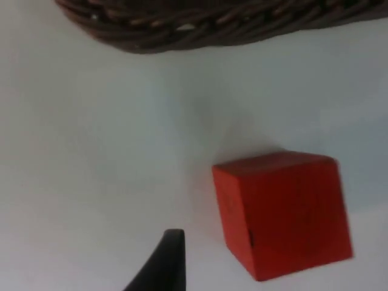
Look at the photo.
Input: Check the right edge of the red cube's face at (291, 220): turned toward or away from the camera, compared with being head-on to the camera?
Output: Away
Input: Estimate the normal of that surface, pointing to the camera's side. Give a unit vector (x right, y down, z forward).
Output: [0.14, 0.01, -0.99]
